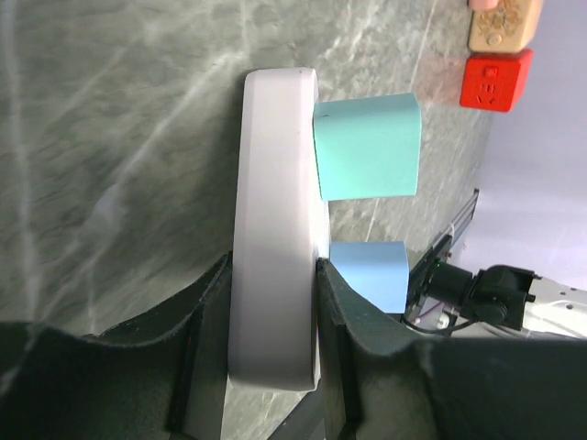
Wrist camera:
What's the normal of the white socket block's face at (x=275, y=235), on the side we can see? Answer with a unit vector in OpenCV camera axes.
[-0.08, -0.27, -0.96]

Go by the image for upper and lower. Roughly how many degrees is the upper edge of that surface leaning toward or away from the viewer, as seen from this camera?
Away from the viewer by 13 degrees.

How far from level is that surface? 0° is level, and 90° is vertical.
68 degrees.

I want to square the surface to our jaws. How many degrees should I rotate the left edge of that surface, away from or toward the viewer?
Turn it toward the viewer by 4 degrees.

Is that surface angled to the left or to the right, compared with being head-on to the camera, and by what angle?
To the left by 7 degrees.

